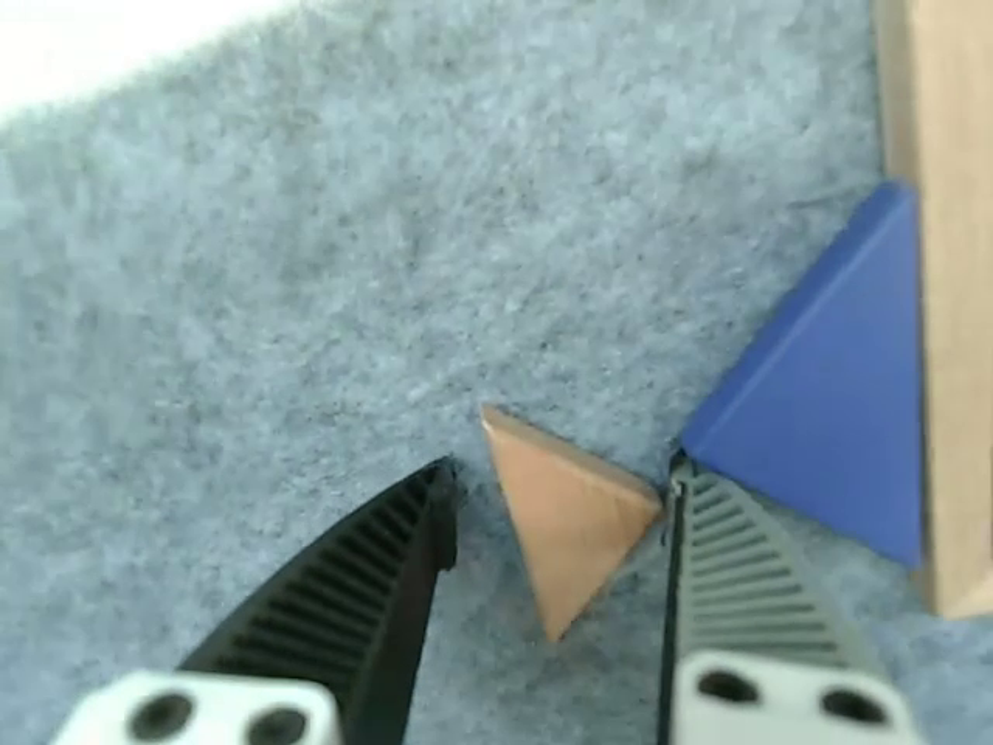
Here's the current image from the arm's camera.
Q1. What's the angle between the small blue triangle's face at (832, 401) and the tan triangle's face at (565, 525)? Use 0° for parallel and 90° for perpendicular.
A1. 1 degree

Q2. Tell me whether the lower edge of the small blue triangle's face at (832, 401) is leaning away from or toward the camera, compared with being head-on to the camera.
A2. Away from the camera

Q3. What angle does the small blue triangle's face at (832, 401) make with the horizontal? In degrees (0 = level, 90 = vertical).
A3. 2 degrees

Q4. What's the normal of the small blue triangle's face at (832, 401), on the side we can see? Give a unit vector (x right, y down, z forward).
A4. x=-0.03, y=0.42, z=-0.91

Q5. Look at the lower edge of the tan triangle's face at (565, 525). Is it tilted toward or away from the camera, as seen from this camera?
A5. Away from the camera

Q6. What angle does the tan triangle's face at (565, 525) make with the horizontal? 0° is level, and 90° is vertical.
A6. 3 degrees

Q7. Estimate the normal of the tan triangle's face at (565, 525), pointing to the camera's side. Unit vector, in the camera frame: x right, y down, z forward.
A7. x=-0.05, y=0.43, z=-0.90

